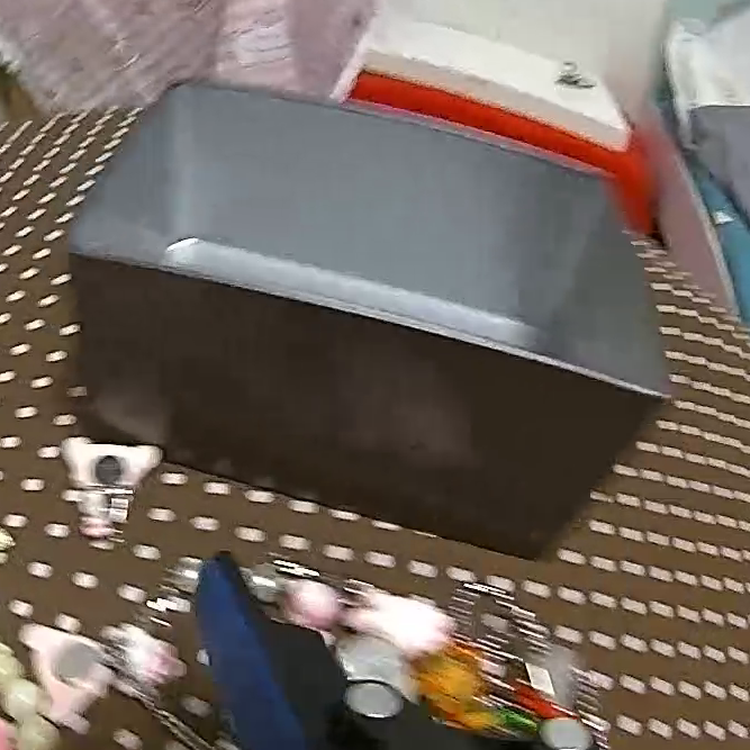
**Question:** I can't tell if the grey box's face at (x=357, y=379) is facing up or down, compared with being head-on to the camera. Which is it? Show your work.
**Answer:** Normal (right, down, forward): (-0.10, 0.70, -0.70)
Result: down

